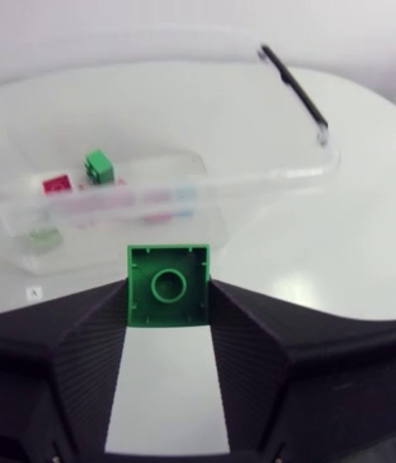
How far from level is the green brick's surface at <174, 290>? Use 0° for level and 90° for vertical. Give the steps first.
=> Normal (right, down, forward): (0.11, -0.08, -0.99)
Up: (0.19, -0.41, -0.89)
Result: 21°
